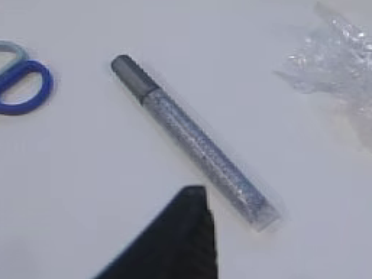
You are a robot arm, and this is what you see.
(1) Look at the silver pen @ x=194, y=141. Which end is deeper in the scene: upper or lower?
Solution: Upper
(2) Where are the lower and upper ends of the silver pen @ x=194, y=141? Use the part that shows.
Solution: x=271, y=225 and x=116, y=57
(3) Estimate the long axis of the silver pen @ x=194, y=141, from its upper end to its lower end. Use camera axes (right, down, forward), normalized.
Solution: x=0.59, y=0.66, z=-0.46
